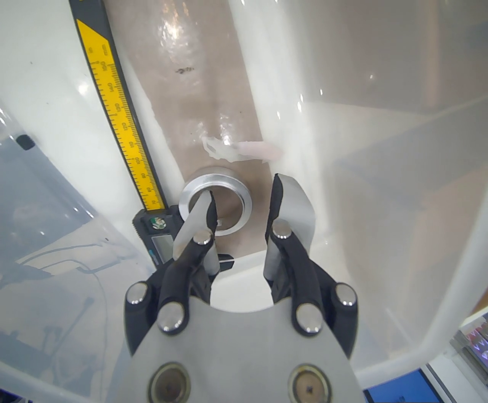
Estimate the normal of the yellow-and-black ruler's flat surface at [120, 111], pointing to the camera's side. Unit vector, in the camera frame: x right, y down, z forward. x=0.10, y=0.48, z=-0.87
